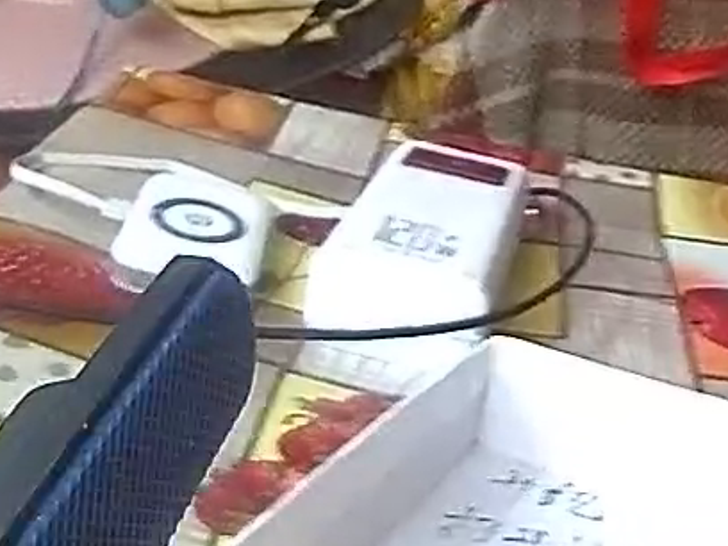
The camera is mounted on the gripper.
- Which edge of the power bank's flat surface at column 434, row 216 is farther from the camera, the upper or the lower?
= upper
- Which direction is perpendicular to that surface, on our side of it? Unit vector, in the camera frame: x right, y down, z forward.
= (0.12, -0.89, -0.44)
